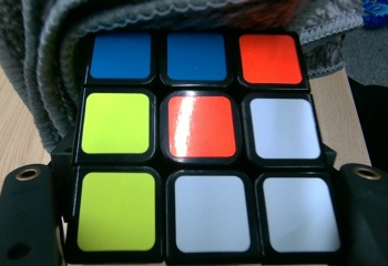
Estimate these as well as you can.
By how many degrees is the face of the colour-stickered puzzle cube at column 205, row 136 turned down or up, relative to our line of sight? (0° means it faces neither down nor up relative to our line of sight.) 16° up
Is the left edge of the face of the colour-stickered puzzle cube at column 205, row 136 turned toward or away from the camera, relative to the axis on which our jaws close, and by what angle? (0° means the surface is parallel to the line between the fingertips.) 1° away from the camera
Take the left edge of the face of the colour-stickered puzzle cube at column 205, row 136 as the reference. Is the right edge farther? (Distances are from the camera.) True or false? true
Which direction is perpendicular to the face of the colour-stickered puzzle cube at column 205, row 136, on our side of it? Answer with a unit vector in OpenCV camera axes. x=0.09, y=-0.29, z=-0.95
